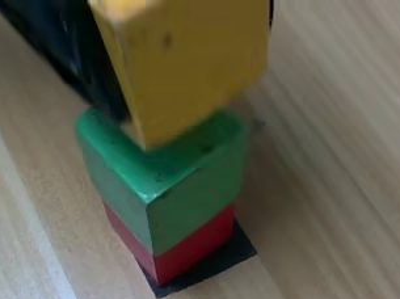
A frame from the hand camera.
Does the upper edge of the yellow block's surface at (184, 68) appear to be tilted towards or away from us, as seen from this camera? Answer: towards
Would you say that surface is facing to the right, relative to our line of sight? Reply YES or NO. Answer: YES
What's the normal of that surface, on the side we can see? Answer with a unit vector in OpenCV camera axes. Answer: x=0.59, y=0.52, z=-0.62
